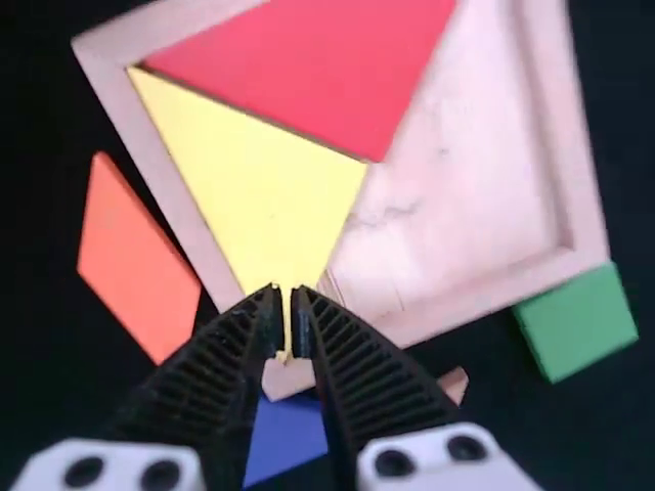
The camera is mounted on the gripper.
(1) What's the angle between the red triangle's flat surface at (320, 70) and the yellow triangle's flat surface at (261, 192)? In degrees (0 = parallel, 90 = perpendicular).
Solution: 1 deg
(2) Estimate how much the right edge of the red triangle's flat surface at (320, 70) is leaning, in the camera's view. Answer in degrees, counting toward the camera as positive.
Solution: -6
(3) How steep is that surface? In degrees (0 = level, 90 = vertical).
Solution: 2 deg
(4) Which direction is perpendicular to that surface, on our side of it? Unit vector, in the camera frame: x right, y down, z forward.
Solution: x=0.11, y=0.31, z=-0.95
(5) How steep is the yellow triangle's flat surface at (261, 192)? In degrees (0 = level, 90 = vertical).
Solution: 1 deg
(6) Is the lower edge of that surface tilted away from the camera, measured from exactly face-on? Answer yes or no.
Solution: Yes
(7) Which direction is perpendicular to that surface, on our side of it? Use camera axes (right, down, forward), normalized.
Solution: x=0.10, y=0.32, z=-0.94
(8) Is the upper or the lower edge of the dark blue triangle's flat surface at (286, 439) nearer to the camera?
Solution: Upper
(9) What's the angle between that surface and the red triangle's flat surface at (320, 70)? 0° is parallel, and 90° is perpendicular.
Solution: 3 deg
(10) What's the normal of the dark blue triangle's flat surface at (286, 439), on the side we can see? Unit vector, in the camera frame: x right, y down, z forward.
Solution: x=0.16, y=0.32, z=-0.93
